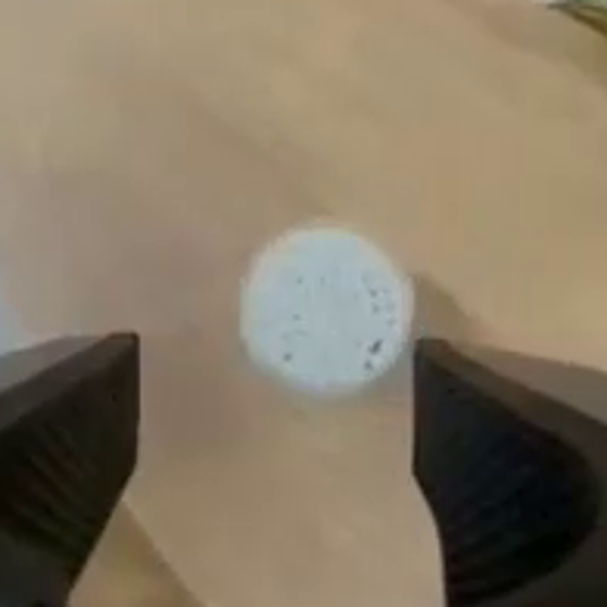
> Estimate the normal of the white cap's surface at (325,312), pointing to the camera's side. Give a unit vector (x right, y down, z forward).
(0.01, -0.20, -0.98)
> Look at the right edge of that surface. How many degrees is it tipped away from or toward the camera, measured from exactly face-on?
away from the camera by 3 degrees
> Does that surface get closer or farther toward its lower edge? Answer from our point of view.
closer
